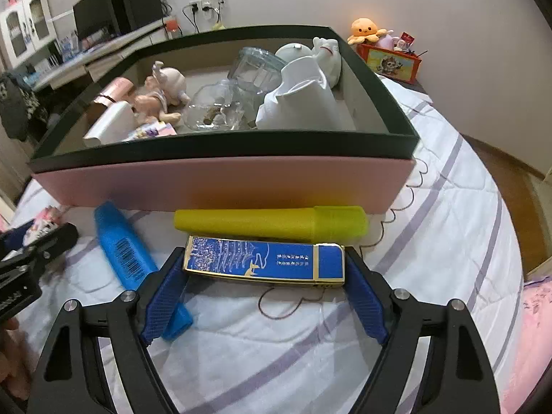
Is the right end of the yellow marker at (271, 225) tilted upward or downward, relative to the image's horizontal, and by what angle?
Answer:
2° down
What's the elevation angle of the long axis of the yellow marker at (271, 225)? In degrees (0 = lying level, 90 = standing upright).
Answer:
2°
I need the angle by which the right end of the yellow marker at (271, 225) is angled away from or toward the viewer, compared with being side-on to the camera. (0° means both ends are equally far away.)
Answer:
7° toward
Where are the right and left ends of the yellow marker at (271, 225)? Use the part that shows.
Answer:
(369, 225) and (173, 220)
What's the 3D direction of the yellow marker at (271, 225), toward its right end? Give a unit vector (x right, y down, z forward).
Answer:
x=1.00, y=0.02, z=-0.08
